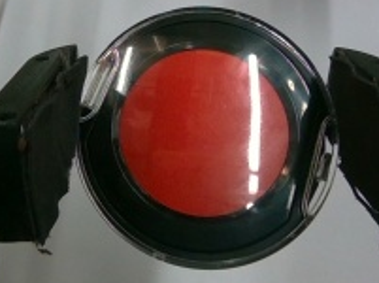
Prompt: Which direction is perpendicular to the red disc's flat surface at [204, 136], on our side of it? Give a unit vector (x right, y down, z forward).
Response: x=0.04, y=-0.19, z=-0.98

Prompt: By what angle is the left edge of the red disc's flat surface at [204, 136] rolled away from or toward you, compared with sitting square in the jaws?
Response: away by 1°

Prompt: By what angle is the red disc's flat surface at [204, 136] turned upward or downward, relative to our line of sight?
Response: up by 11°

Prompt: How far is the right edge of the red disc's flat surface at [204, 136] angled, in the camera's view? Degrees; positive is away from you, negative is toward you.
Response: 4

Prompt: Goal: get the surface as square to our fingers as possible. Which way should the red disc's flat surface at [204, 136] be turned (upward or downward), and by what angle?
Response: turn it down by 39°

